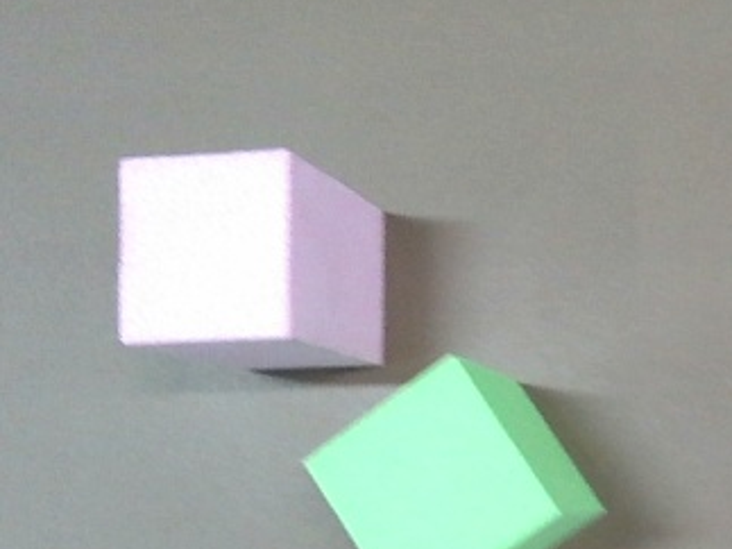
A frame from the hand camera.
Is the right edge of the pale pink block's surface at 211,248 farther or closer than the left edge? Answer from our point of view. closer
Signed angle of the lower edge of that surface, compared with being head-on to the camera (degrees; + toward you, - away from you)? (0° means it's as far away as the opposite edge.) 17
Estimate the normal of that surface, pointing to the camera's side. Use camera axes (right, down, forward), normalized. [-0.47, -0.23, -0.85]
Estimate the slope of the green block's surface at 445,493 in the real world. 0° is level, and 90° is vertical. 0 degrees
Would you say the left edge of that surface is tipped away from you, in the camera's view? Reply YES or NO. YES
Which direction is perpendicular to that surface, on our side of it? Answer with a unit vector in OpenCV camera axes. [-0.45, -0.23, -0.86]
